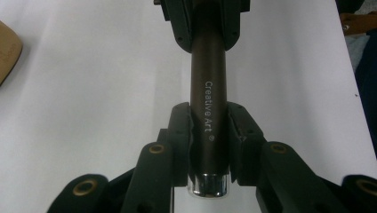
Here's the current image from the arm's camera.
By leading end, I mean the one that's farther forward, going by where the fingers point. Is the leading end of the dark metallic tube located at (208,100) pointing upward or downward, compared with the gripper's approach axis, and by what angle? 62 deg upward
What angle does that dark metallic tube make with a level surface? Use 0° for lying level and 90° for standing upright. 10 deg
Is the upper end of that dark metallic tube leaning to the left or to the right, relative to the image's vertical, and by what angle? 0 deg
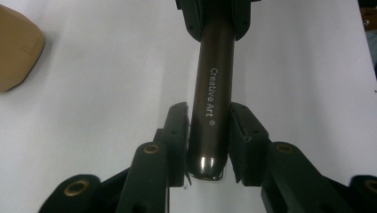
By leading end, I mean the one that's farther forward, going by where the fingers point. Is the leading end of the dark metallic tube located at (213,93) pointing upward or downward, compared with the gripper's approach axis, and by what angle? 63 deg upward
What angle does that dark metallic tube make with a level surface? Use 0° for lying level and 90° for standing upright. 11 deg
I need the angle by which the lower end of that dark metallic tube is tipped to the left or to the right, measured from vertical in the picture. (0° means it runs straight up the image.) 6 deg to the left
